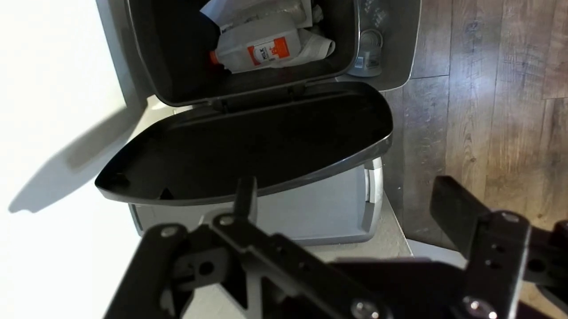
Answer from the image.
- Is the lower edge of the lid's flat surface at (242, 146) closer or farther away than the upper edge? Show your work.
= Normal (right, down, forward): x=-0.21, y=-0.87, z=-0.44
Result: closer
